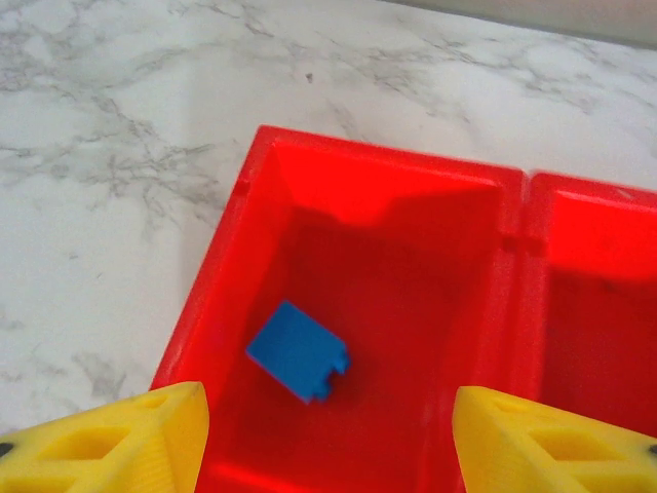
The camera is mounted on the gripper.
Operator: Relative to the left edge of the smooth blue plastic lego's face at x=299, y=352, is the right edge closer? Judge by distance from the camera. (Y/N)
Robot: Y
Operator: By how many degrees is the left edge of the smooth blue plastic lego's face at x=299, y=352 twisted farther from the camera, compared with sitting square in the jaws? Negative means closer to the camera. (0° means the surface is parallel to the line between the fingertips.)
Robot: 4
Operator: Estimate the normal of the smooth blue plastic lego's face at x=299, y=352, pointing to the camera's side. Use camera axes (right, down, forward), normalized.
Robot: (-0.08, -0.39, -0.92)
